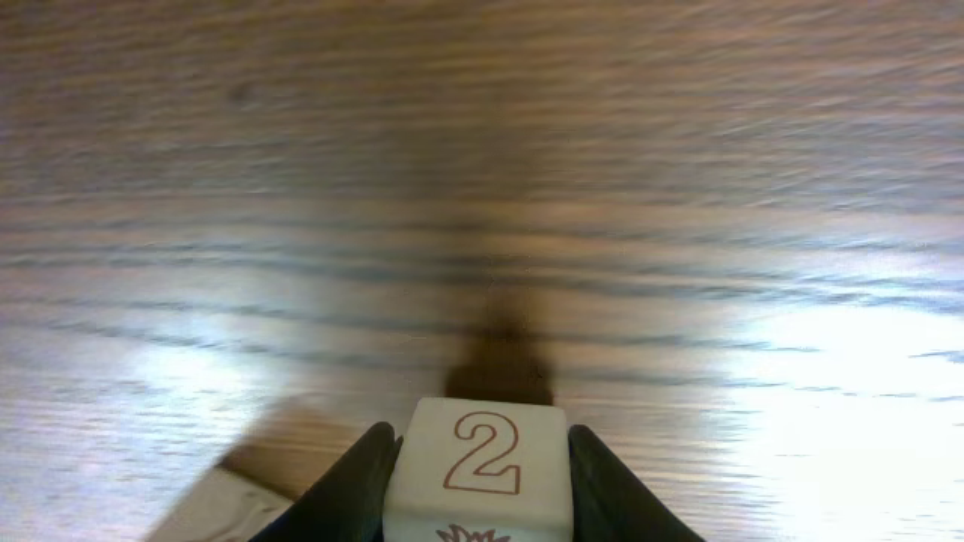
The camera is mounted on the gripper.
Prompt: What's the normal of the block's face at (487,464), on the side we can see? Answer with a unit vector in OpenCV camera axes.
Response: x=-0.01, y=-0.91, z=-0.43

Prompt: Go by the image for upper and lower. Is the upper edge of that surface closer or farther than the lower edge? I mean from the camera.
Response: farther

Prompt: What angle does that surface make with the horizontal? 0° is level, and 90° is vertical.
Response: 86 degrees

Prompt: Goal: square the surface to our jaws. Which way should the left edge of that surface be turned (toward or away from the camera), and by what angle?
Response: turn it toward the camera by 1 degree

